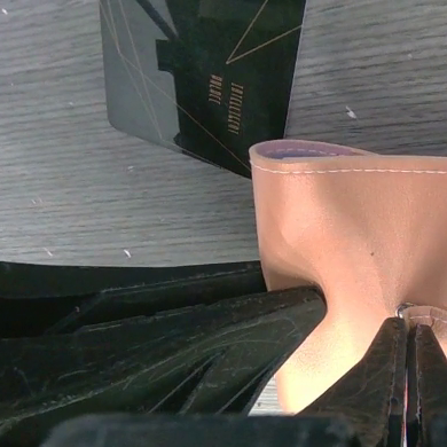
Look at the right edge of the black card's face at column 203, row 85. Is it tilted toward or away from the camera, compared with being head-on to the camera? Toward
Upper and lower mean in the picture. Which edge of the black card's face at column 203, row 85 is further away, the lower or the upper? Lower
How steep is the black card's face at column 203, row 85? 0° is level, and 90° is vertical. 0°
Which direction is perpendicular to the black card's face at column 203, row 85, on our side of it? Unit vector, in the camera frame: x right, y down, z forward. x=-0.46, y=0.50, z=-0.74
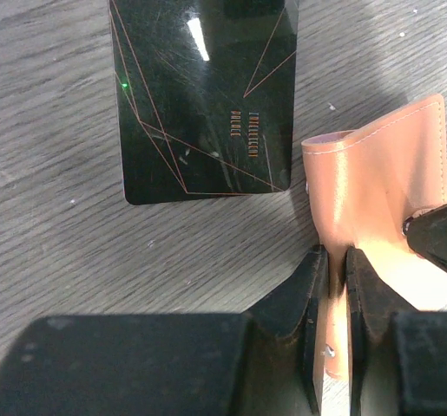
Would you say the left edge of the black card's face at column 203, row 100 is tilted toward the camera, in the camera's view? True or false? True
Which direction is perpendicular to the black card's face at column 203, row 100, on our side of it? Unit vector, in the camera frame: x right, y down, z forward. x=0.36, y=0.26, z=-0.90
